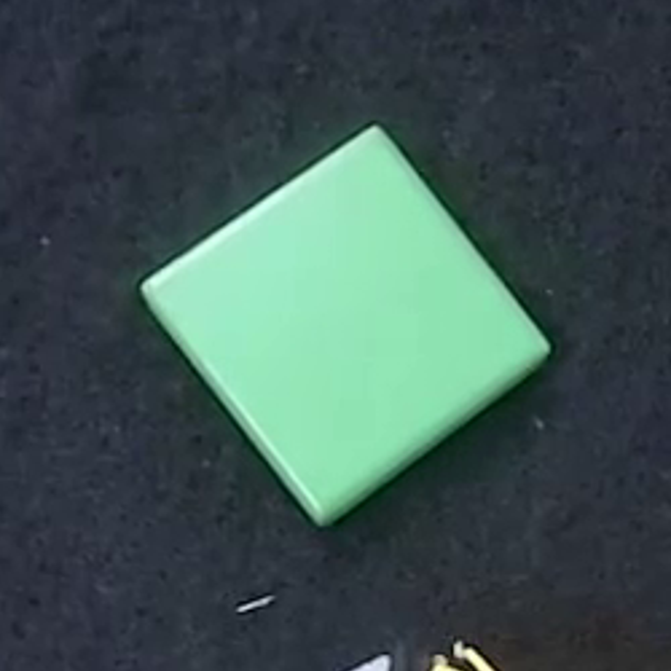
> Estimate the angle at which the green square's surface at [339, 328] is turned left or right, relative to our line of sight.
0 deg
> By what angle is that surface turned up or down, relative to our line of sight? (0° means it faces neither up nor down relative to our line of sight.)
Up by 15 deg
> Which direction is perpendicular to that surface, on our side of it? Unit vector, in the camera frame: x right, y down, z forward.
[-0.01, -0.25, -0.97]
